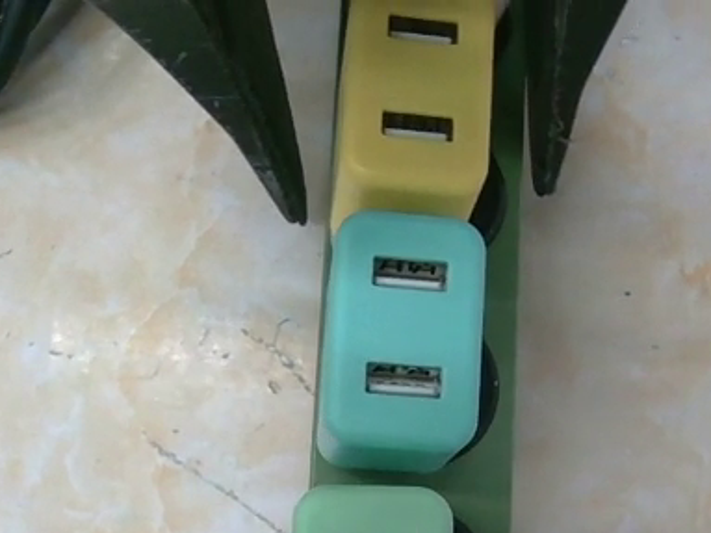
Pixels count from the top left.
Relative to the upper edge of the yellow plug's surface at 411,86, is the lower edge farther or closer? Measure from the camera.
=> closer
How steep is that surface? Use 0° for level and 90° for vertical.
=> 5°
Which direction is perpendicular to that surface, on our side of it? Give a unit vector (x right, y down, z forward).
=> (0.01, -0.29, -0.96)
